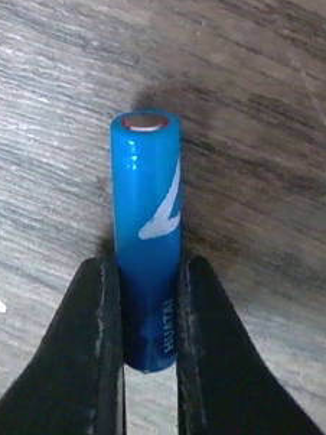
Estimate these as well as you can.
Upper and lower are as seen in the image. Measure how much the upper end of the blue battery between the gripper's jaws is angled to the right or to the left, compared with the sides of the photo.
1° to the left
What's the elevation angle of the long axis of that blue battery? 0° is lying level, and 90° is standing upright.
1°
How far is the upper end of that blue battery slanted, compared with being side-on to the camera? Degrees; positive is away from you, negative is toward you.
-35
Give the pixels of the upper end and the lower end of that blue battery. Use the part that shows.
(146, 110) and (150, 372)
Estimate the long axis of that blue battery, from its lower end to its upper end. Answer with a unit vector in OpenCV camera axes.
(0.00, -0.85, -0.52)
